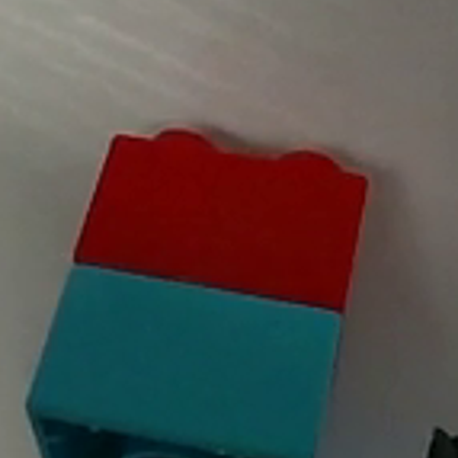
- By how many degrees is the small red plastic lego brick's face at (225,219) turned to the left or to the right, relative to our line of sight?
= 0 degrees.
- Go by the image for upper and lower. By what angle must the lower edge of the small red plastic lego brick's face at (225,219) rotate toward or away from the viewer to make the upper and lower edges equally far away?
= Turn it away from the viewer by 36 degrees.
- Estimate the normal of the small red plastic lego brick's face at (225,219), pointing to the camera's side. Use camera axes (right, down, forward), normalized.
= [0.00, -0.59, -0.81]
